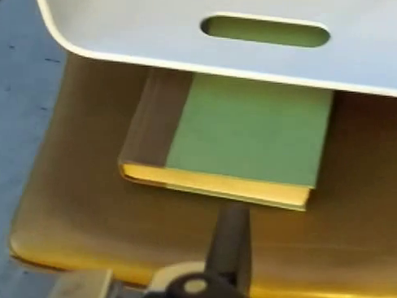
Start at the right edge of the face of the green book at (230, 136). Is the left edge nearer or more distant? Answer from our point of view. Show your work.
Normal (right, down, forward): [-0.19, -0.46, -0.87]
Result: More distant.
